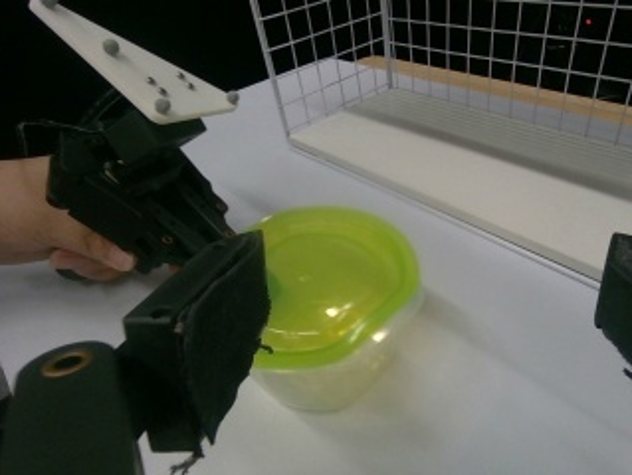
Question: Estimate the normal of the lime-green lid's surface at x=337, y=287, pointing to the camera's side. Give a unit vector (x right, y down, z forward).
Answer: x=-0.17, y=-0.74, z=-0.65

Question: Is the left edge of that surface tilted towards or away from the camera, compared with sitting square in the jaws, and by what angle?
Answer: away from the camera by 4°

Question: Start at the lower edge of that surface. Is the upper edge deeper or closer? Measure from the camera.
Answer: deeper

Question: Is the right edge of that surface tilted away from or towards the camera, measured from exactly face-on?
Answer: towards the camera

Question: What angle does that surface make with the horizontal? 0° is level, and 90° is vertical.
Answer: 3°

